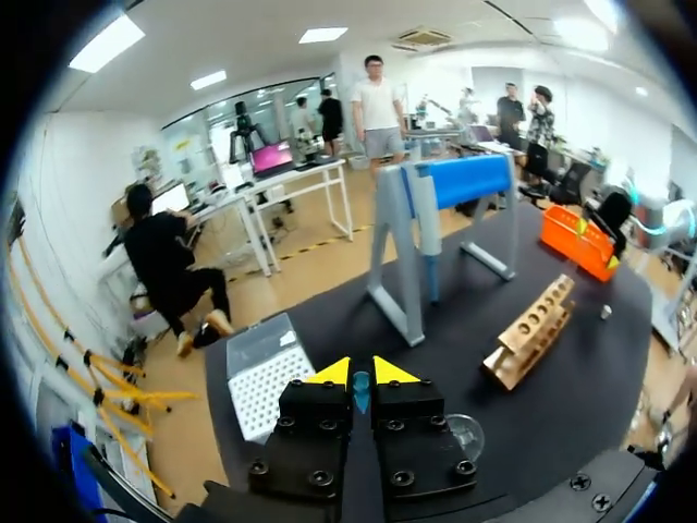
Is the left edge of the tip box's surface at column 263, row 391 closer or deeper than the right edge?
deeper

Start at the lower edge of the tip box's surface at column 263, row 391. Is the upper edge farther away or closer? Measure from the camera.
farther away

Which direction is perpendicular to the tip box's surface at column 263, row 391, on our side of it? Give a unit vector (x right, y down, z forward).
(-0.14, -0.80, -0.58)

